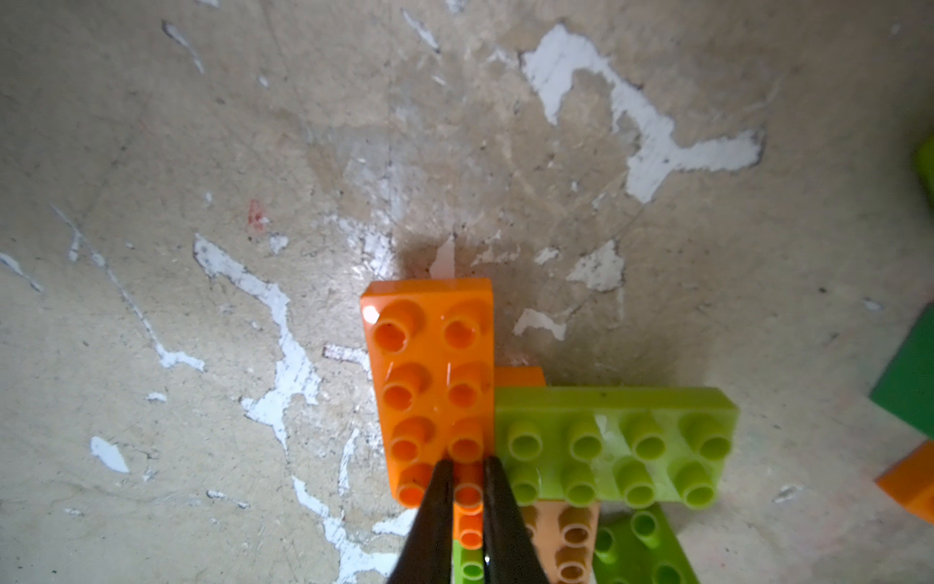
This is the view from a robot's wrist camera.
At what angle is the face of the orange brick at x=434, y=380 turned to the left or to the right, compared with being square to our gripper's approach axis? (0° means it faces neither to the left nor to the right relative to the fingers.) 0 degrees
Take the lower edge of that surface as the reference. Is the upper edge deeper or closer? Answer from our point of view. closer
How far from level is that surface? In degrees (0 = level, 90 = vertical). 2 degrees
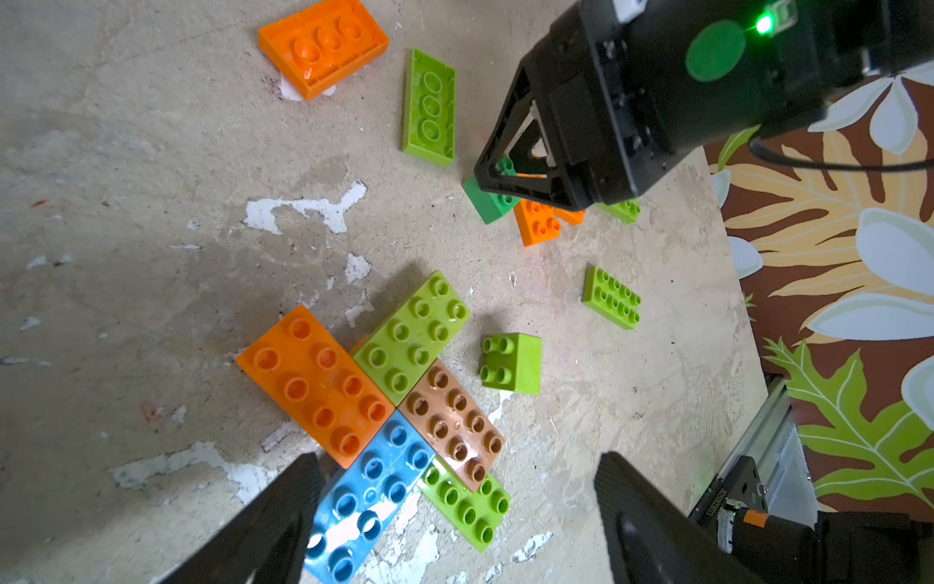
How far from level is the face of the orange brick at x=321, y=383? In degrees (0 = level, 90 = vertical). 2 degrees
